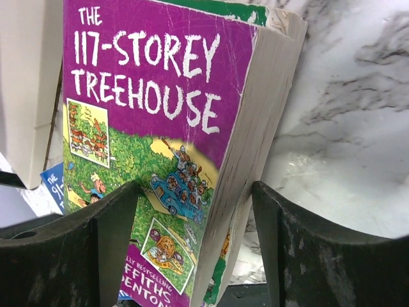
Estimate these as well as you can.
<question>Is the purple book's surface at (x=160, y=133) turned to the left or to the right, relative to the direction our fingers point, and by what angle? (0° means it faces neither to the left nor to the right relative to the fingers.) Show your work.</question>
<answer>Normal (right, down, forward): x=-0.50, y=0.29, z=-0.81
Fingers: x=0.00, y=-0.76, z=0.65
Result: 33 degrees left.</answer>
